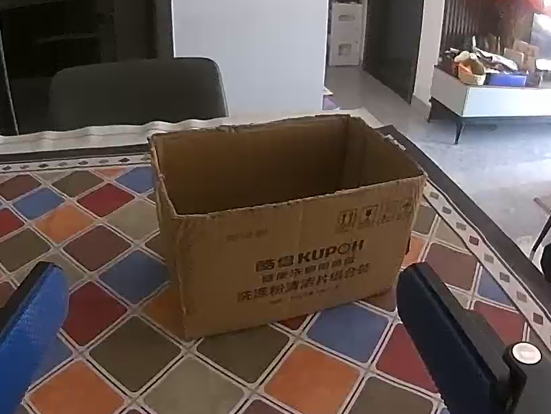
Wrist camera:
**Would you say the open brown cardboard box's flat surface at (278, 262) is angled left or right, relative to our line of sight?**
right

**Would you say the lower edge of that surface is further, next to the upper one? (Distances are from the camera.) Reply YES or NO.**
YES

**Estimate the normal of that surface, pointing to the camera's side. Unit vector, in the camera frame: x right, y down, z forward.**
x=0.33, y=0.57, z=-0.75

